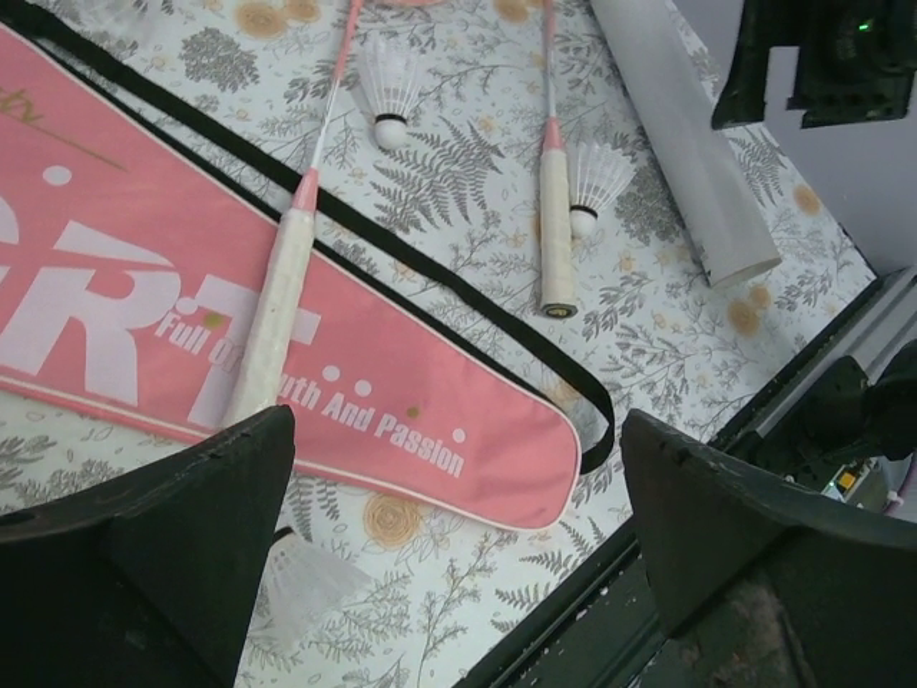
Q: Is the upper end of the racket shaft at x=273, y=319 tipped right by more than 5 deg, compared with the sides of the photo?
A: Yes
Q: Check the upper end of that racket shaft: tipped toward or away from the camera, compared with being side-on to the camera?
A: Away
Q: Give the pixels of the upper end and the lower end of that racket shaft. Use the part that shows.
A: x=302, y=209 and x=244, y=430
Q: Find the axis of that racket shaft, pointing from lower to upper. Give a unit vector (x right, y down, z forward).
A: (0.11, -0.91, 0.40)
